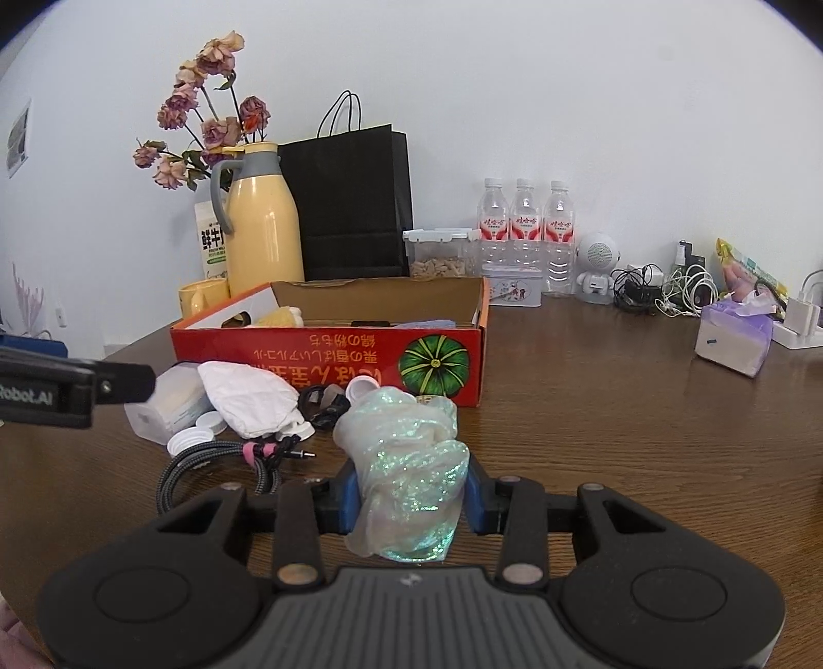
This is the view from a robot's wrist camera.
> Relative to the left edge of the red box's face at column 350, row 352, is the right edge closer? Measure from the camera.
yes
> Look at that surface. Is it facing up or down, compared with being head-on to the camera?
down
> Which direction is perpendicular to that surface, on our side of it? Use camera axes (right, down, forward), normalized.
(-0.18, 0.36, -0.92)
